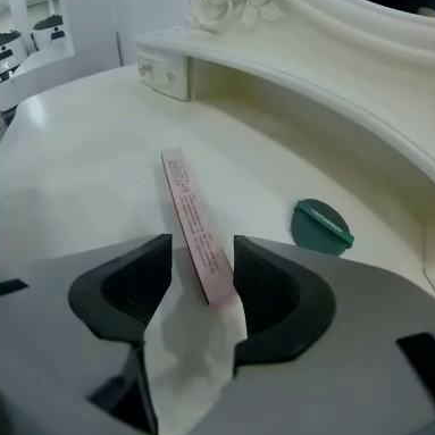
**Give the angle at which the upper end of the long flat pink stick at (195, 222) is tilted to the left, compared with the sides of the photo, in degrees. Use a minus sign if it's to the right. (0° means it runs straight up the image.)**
21

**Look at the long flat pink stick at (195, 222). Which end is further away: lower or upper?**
upper

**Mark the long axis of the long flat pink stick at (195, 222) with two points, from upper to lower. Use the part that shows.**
(168, 148) and (228, 302)

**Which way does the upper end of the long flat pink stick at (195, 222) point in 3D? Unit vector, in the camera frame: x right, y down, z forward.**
[-0.40, -0.85, 0.35]

